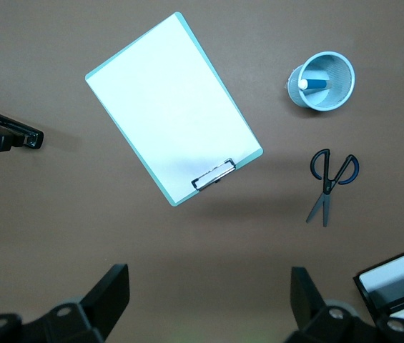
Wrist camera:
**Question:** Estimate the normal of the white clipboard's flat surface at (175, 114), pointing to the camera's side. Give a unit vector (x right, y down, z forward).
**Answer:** [-0.12, 0.20, -0.97]

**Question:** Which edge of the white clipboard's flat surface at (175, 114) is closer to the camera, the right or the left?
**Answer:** the right edge

